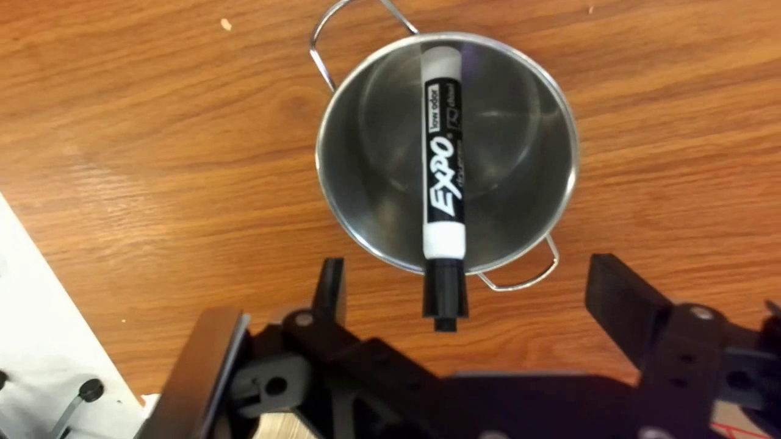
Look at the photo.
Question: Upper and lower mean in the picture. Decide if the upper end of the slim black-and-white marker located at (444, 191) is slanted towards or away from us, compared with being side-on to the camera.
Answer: away

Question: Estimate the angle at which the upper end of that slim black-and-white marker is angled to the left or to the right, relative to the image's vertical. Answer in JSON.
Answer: {"direction": "left", "degrees": 1}

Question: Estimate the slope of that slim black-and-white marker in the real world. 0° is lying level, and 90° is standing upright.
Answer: 39 deg

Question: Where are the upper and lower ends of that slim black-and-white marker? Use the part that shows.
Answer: (442, 46) and (445, 331)

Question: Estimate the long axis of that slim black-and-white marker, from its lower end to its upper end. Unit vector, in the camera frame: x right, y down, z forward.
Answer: [0.01, -0.98, 0.19]

